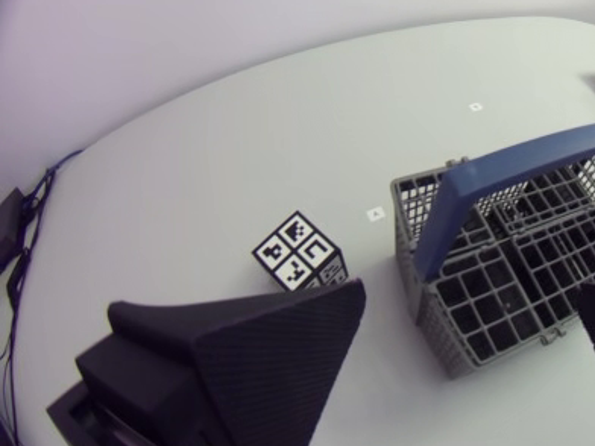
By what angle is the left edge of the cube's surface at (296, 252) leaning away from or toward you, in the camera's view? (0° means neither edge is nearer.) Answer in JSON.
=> {"direction": "away", "degrees": 15}
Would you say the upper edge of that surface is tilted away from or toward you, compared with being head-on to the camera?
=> away
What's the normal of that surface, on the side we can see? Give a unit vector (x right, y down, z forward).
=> [-0.23, -0.51, -0.83]
